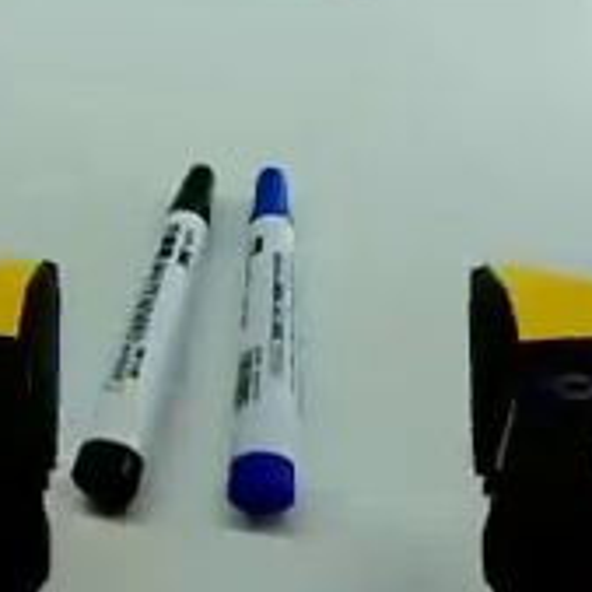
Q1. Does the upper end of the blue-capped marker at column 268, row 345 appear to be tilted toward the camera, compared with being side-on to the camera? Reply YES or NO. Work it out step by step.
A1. Ends: upper column 271, row 169; lower column 262, row 517
Axis, lower to upper (right, down, forward): x=-0.02, y=-0.66, z=0.75
Result: NO

